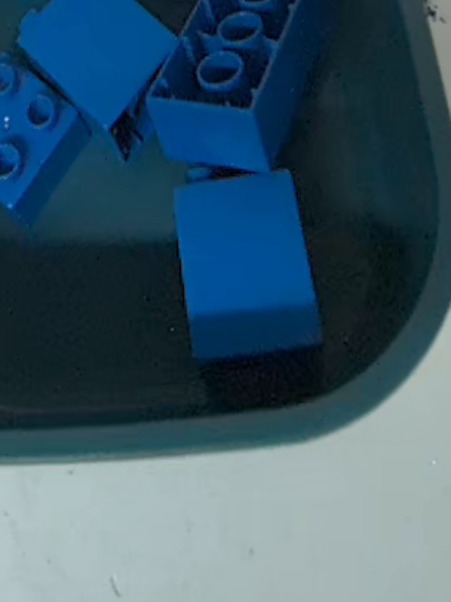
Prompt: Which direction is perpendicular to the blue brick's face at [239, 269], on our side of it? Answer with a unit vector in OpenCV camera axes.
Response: (-0.08, -0.21, -0.98)

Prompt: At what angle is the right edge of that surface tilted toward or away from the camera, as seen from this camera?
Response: 4 degrees toward

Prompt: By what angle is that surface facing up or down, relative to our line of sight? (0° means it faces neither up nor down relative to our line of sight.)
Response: 13 degrees up

